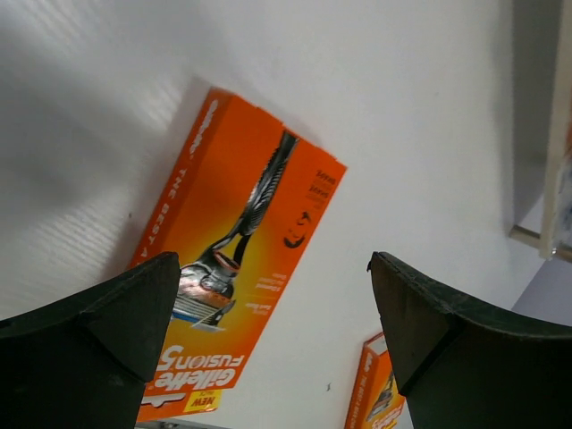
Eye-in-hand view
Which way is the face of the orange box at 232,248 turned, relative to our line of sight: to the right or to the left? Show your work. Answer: Normal (right, down, forward): x=0.57, y=0.39, z=-0.72
Result: right
